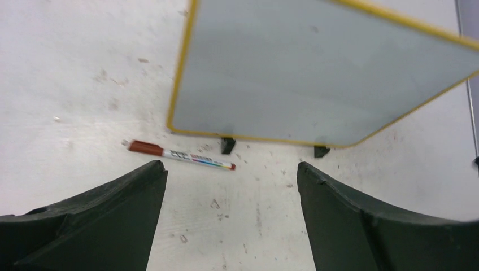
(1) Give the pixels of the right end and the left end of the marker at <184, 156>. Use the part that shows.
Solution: <235, 167> and <128, 144>
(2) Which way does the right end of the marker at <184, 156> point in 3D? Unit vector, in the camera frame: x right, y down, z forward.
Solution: (0.92, 0.24, 0.32)
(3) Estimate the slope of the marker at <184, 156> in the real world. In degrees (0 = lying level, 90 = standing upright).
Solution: 0°
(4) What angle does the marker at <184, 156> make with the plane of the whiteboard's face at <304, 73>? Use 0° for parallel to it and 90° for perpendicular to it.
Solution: 8°
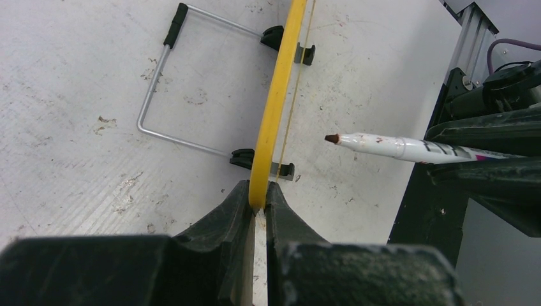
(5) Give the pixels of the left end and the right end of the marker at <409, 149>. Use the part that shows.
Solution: <324, 139> and <521, 161>
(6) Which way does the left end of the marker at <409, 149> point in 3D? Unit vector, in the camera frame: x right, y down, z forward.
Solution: (-0.97, -0.09, -0.20)
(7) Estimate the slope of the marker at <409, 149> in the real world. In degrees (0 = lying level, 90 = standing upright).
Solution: 12°
